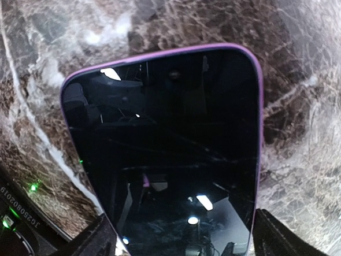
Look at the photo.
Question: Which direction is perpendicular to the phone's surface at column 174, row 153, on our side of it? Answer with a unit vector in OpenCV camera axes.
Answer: x=-0.02, y=0.36, z=-0.93

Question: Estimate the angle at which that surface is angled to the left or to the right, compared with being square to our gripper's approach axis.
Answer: 2° to the right

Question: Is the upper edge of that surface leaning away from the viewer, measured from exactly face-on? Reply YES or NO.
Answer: NO

